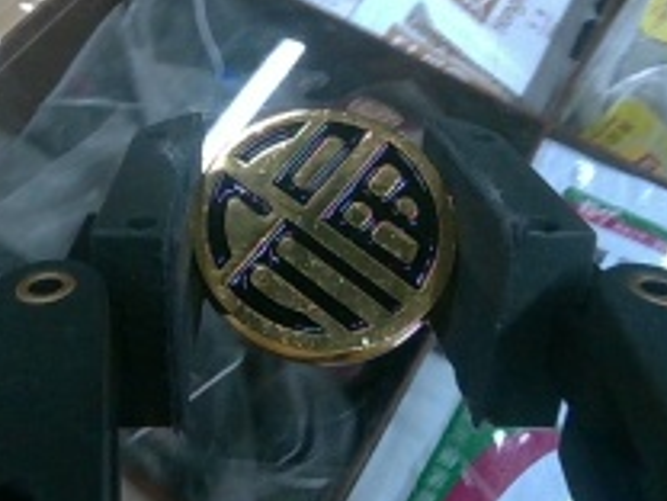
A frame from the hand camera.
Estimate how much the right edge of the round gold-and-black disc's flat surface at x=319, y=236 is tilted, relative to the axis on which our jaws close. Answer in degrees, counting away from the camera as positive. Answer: -4
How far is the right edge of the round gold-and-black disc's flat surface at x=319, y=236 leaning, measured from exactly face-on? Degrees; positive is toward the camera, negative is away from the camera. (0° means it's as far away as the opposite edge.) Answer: -2
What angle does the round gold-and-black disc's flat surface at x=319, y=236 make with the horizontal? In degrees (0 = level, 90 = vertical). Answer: 9°
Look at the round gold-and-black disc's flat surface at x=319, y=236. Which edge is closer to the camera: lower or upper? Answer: The lower edge
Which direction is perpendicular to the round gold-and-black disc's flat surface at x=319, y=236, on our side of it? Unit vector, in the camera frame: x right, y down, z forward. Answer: x=0.05, y=-0.24, z=-0.97
